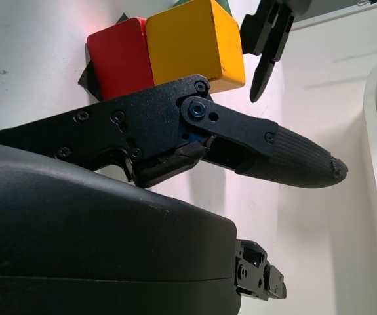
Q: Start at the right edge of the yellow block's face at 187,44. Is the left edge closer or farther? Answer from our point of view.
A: farther
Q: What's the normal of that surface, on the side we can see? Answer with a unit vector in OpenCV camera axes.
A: (-0.47, 0.16, -0.87)
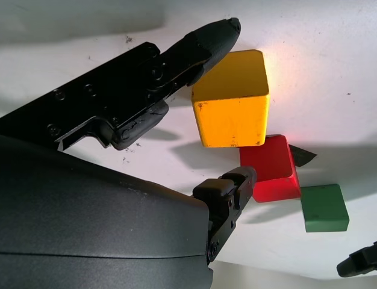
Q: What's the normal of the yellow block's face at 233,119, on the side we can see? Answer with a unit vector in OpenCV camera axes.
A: (-0.11, 0.78, -0.62)
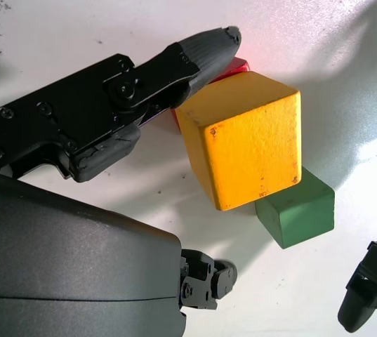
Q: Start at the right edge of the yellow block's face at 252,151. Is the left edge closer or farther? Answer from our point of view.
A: closer
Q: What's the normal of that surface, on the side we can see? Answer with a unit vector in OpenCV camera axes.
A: (0.29, 0.46, -0.84)
